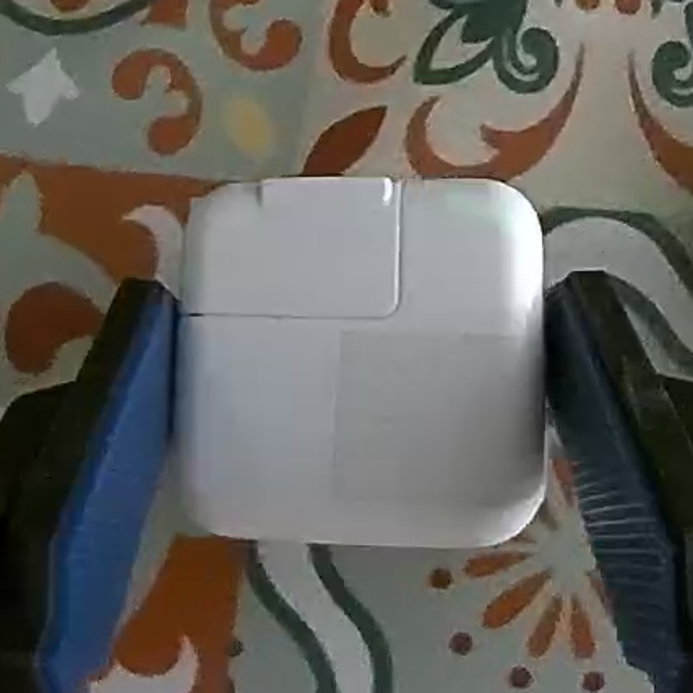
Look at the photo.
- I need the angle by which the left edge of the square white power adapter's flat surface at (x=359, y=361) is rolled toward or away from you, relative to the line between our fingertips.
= Away from me by 5 deg.
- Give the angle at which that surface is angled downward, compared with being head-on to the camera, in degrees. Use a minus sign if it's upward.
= -1
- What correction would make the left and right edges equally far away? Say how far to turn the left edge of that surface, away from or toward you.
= Turn it toward me by 5 deg.
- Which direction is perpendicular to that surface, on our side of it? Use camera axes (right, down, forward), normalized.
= x=-0.10, y=-0.04, z=-0.99
